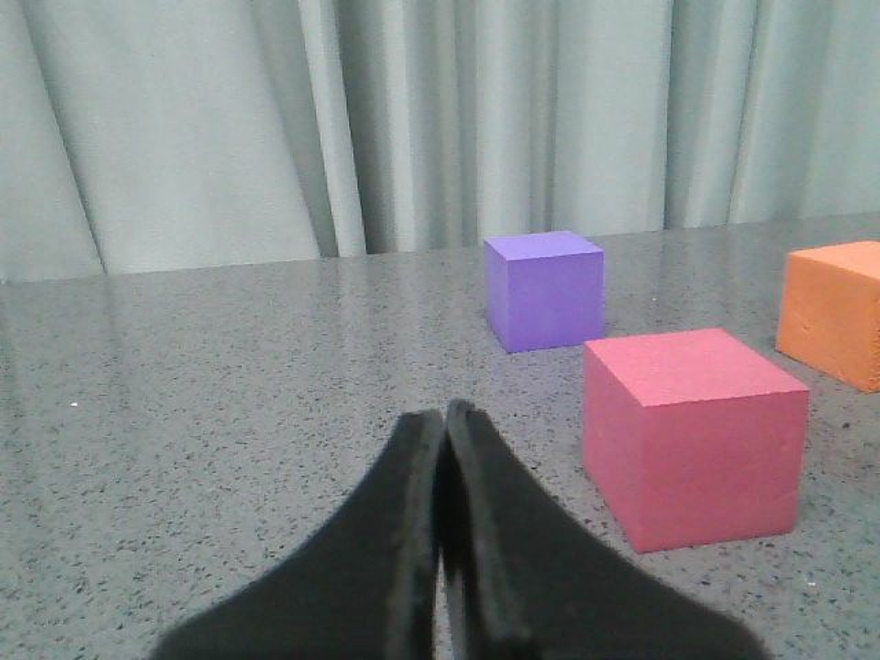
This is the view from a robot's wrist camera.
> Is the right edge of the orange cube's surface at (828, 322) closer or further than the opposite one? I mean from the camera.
closer
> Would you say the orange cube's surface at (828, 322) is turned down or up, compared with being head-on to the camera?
down
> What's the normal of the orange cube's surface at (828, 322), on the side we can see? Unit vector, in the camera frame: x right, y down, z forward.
(-0.95, 0.18, -0.25)
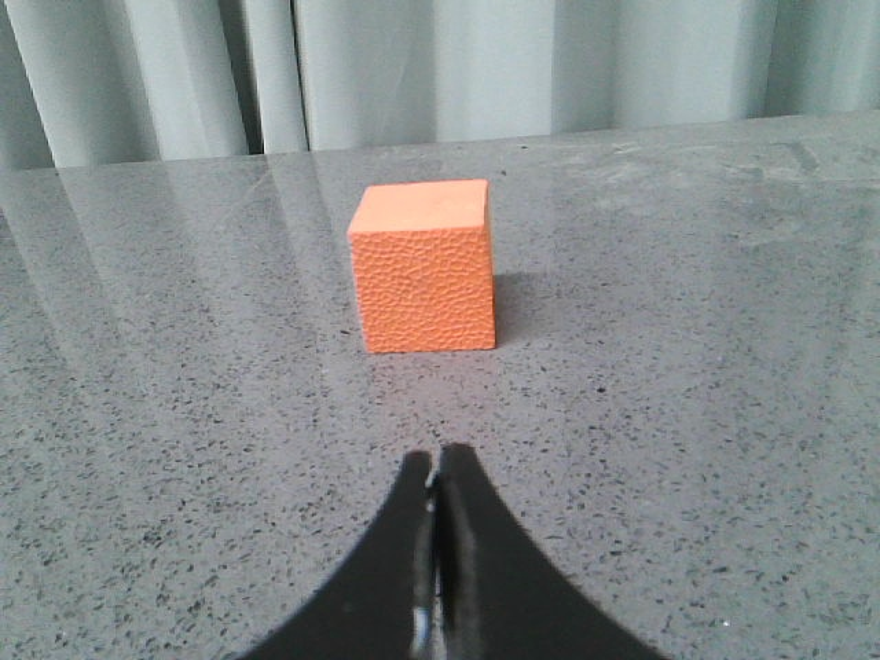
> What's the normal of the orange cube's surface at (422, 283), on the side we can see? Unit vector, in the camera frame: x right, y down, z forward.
(-0.06, 0.52, -0.85)
